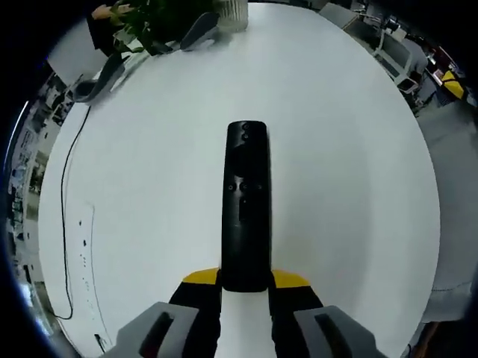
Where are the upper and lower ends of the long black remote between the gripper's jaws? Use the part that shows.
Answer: 248,121 and 243,292
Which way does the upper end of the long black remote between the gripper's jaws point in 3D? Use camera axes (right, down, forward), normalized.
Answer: [0.04, -0.96, 0.28]
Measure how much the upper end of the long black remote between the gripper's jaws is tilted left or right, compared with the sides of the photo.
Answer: Right by 2 deg.
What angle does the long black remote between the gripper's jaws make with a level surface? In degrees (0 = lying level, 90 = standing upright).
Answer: 1 deg.
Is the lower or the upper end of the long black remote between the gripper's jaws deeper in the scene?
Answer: Upper.
